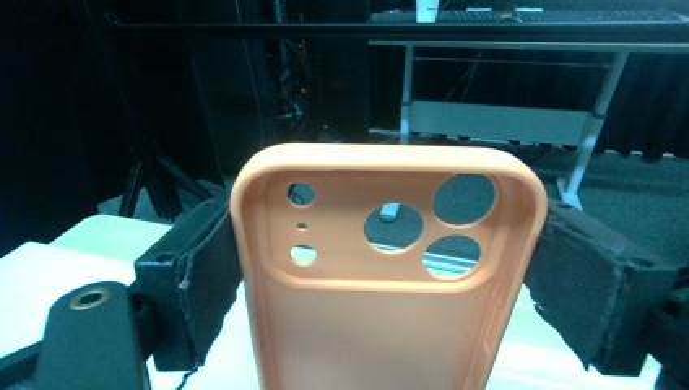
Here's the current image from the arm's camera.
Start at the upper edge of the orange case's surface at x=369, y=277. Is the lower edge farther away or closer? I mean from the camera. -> Farther away
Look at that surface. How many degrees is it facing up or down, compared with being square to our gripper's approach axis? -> Down by 3 deg
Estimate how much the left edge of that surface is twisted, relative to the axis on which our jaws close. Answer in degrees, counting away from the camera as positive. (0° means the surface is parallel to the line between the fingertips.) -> 2
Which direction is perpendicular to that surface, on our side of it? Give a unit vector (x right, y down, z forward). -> (-0.04, 0.36, -0.93)
